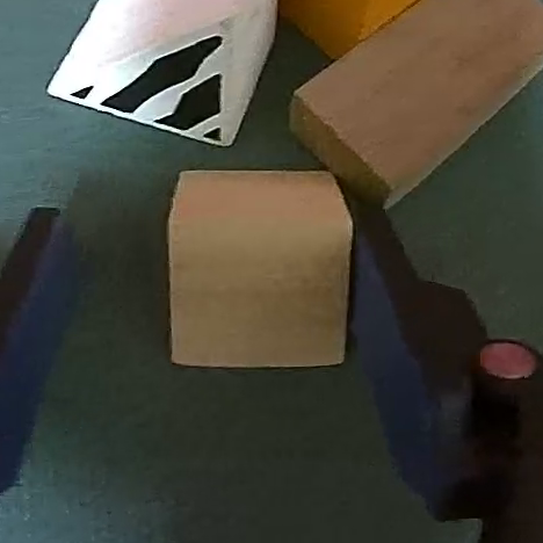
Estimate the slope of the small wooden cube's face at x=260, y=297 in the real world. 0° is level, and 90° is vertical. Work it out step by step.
Normal (right, down, forward): [-0.02, 0.45, -0.89]
Up: [0.03, -0.34, -0.94]
Result: 47 deg
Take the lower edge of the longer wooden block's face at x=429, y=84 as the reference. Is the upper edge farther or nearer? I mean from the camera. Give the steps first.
Normal (right, down, forward): [0.07, -0.28, -0.96]
Result: Farther
